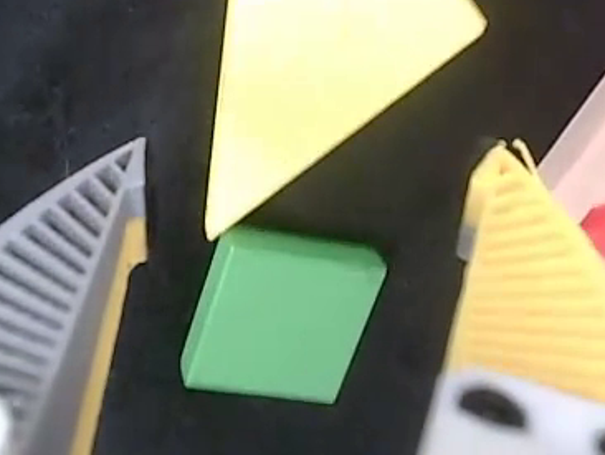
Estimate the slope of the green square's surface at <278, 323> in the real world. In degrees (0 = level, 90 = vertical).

2 degrees

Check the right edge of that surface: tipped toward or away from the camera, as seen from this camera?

away

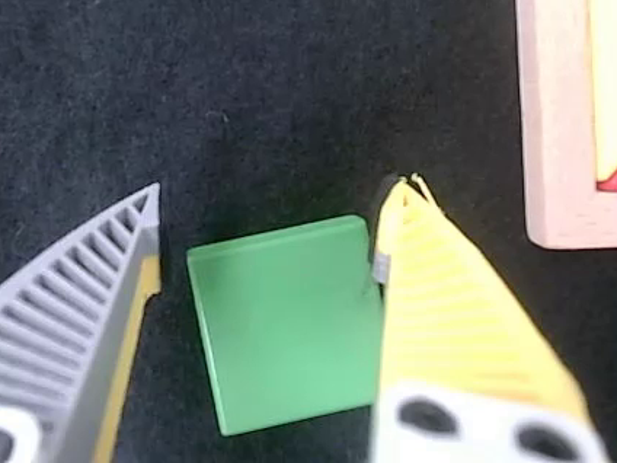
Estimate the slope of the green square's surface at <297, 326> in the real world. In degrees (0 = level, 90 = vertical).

4 degrees

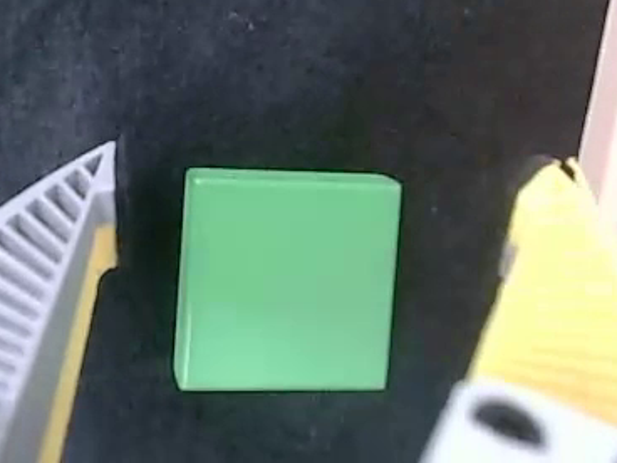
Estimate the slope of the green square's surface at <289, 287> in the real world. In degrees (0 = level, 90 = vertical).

3 degrees

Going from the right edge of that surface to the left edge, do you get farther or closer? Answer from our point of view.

closer

